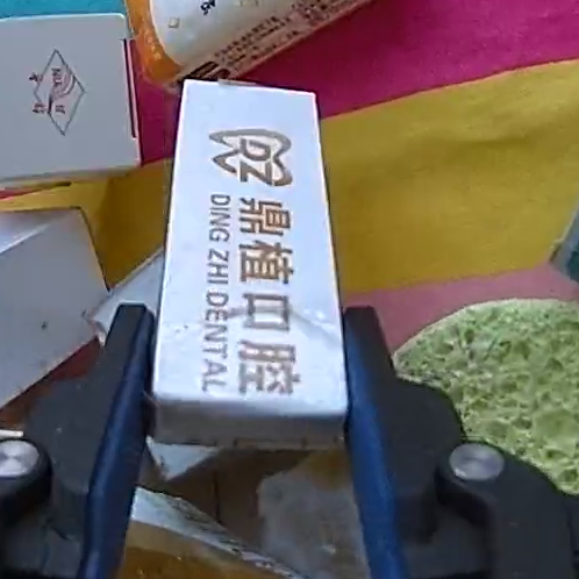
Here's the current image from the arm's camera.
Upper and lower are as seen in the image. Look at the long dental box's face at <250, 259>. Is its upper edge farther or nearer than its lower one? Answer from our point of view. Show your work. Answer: Normal (right, down, forward): (0.14, -0.62, -0.77)
Result: farther
